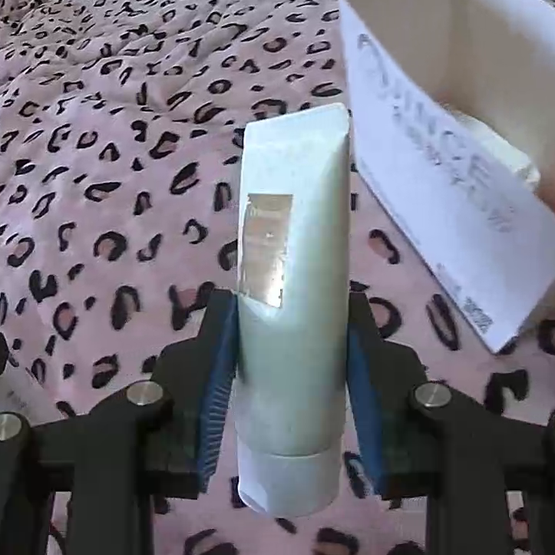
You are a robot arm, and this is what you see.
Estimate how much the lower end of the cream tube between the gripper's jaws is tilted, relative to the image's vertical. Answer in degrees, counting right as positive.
0

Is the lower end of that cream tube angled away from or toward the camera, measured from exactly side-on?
Away.

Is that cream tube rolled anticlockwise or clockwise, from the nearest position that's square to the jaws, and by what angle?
0 deg.

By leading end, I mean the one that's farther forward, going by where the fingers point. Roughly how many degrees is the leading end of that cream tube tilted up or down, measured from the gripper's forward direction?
75 deg up.

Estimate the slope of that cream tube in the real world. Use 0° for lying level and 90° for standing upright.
42 deg.

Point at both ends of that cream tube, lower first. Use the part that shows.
x=290, y=517 and x=293, y=103

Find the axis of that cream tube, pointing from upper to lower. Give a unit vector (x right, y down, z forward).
(0.00, 0.98, 0.20)

